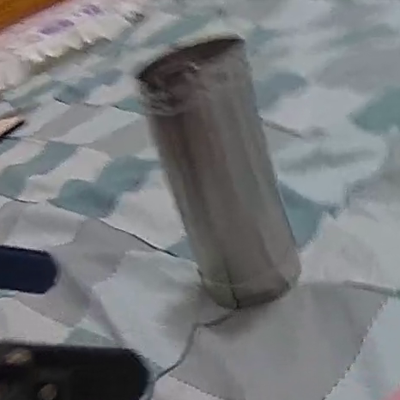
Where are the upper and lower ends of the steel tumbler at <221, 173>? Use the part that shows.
<189, 43> and <261, 302>
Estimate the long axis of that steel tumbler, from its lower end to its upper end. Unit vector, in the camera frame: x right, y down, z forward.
x=-0.29, y=-0.86, z=-0.42
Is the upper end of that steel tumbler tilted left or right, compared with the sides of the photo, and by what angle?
16° left
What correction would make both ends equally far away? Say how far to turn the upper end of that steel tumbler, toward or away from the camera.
turn it 25° away from the camera
